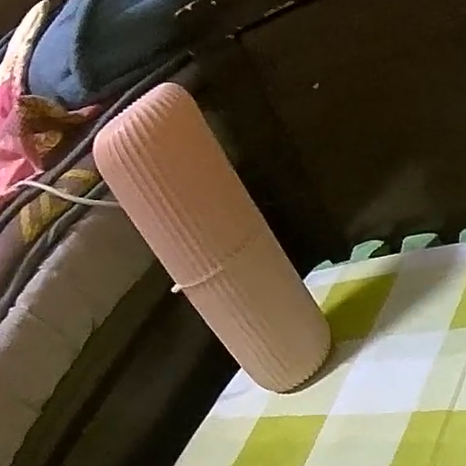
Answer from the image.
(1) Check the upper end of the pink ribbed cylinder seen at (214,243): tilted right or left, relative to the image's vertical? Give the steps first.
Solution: Ends: upper (129,105); lower (309,378)
Result: left
